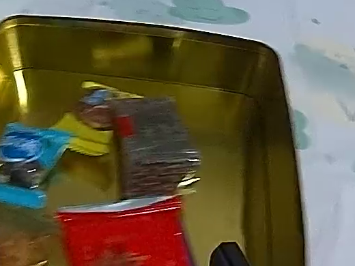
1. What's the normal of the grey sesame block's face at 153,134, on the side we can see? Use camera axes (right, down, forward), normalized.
x=0.09, y=-0.78, z=-0.62
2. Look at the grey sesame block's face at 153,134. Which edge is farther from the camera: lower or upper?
The upper edge
